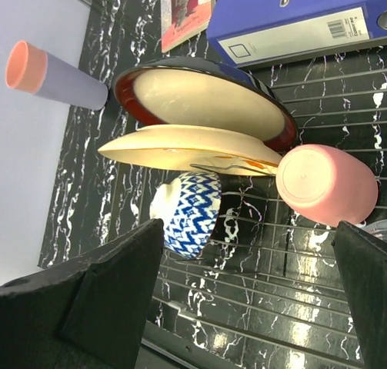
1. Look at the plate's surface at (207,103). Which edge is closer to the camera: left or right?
Right
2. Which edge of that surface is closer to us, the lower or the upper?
Upper
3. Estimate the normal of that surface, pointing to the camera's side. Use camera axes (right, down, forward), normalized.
[-0.24, 0.95, -0.21]
